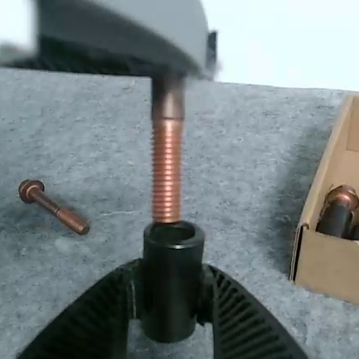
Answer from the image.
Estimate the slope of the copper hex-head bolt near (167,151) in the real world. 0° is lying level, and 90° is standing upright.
72°
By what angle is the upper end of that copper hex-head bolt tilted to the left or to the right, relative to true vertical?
to the right by 7°
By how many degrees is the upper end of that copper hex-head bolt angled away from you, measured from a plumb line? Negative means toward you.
17
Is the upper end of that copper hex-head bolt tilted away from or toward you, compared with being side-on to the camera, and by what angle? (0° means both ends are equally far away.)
toward me by 15°
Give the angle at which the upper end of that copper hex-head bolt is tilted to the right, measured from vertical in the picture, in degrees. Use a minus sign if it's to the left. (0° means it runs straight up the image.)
-1
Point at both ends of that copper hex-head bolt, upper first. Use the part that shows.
(166,76) and (168,222)
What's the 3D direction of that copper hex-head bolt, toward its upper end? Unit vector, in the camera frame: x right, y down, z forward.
(0.00, -0.95, -0.32)
